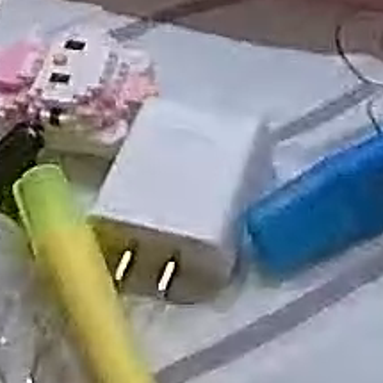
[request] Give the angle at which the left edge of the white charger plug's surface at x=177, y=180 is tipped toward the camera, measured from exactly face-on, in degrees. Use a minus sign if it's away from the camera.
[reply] -8
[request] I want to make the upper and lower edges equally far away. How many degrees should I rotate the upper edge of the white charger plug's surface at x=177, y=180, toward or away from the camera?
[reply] Turn it toward the camera by 39°
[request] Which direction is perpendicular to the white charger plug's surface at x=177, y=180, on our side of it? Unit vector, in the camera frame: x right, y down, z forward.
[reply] (-0.10, -0.62, -0.78)
